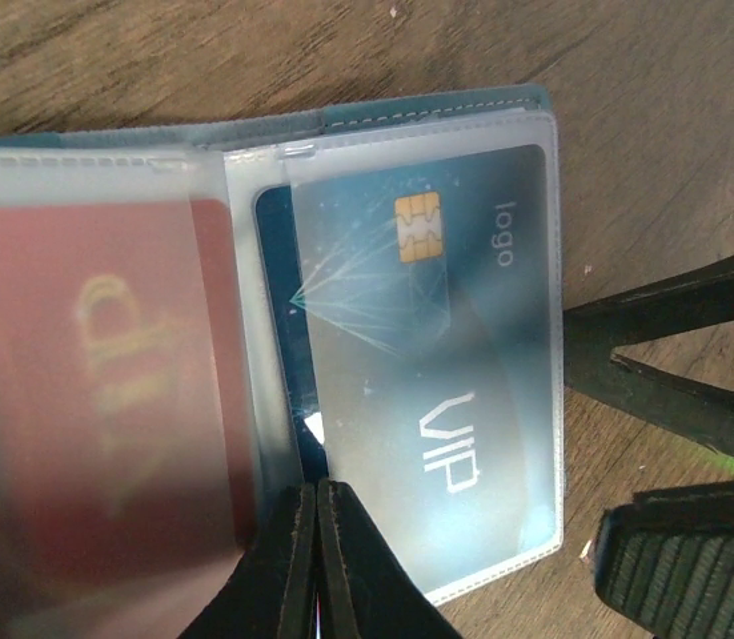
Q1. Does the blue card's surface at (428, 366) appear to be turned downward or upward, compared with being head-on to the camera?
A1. Down

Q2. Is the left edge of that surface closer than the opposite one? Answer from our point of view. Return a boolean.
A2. True

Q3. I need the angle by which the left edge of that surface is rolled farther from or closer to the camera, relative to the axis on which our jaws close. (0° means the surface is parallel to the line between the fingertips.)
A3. Closer by 19 degrees

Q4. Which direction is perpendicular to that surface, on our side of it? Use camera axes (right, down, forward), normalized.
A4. x=0.41, y=0.22, z=-0.88

